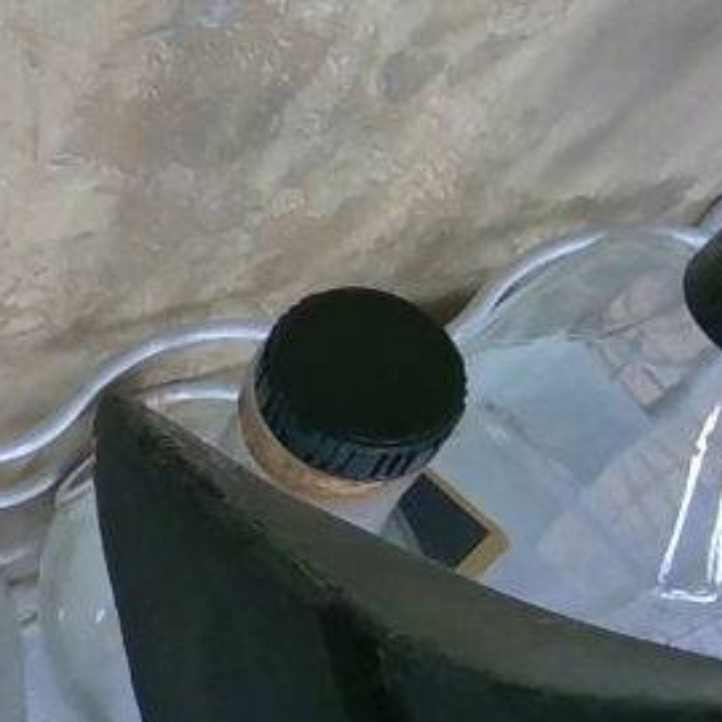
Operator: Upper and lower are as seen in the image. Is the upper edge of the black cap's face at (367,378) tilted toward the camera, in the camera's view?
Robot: No
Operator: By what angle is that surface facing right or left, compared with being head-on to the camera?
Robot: 13° right
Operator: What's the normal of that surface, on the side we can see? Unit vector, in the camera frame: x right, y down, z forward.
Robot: x=0.20, y=-0.34, z=-0.92
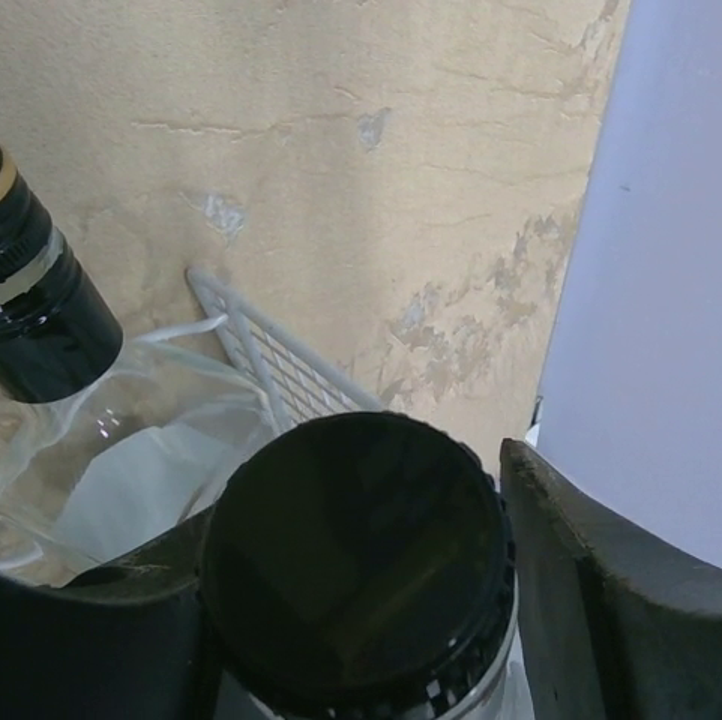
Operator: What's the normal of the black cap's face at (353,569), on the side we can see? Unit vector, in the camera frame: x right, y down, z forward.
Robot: x=-0.02, y=-0.66, z=-0.75
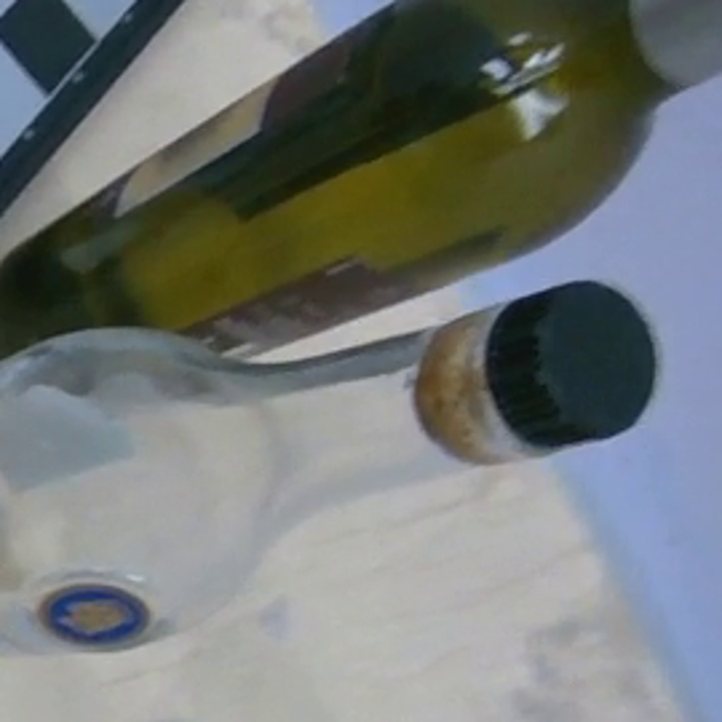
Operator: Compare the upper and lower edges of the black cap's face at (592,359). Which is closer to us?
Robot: The lower edge
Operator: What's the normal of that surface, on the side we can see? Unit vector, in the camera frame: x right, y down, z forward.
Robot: x=0.62, y=-0.24, z=-0.74
